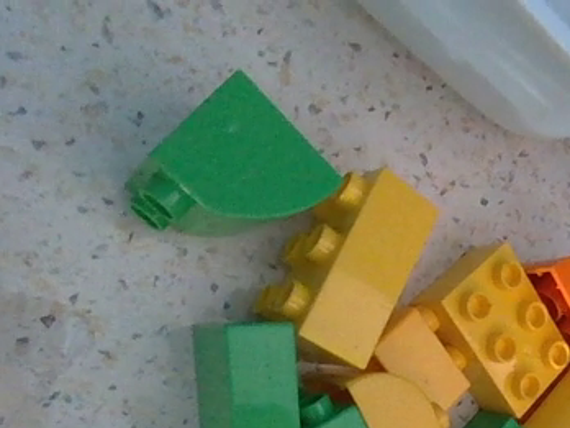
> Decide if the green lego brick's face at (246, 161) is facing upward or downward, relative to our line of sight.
up
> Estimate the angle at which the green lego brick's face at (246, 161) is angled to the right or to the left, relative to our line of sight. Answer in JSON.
{"direction": "right", "degrees": 17}
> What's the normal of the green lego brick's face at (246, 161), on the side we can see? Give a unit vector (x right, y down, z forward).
[0.33, -0.16, -0.93]
